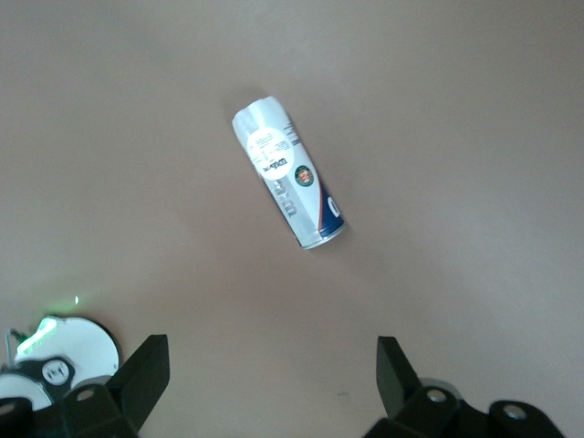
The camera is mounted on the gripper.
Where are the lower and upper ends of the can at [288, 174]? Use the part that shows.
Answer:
[326, 241] and [249, 105]
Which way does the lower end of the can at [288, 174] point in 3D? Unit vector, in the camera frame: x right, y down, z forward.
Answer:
(0.49, 0.86, 0.14)
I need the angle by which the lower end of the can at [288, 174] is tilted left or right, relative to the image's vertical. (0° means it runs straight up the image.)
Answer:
Right by 29 degrees.
